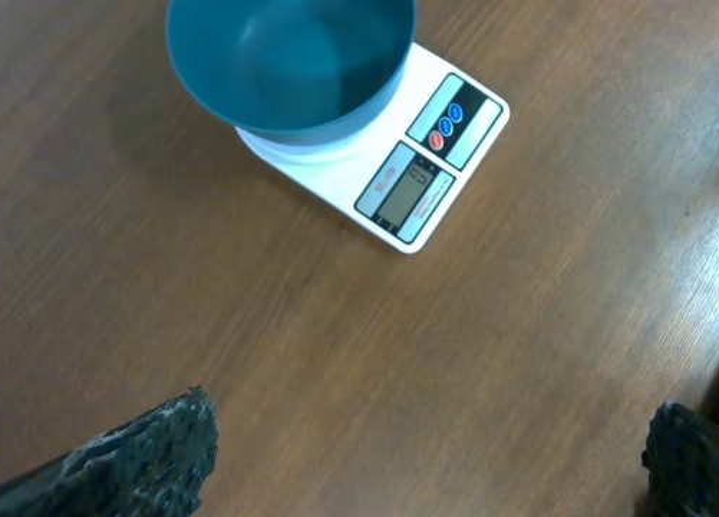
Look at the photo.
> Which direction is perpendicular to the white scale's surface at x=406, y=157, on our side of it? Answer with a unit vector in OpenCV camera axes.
(-0.09, -0.12, -0.99)
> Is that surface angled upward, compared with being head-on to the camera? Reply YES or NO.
YES
